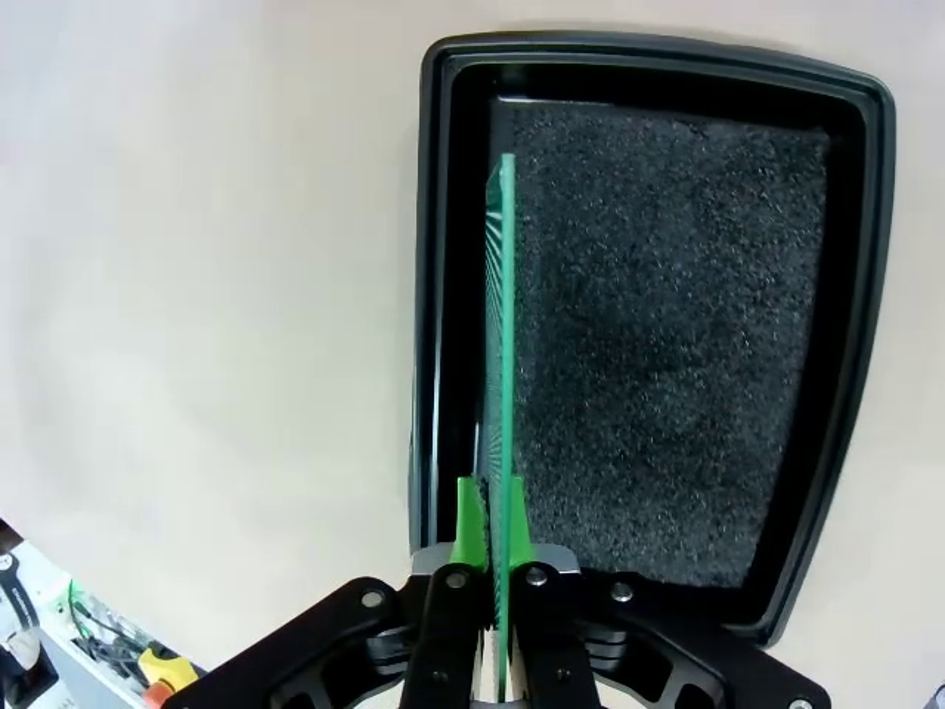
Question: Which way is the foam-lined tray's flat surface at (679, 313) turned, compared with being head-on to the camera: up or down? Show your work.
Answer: Normal (right, down, forward): (-0.33, 0.23, -0.92)
Result: down

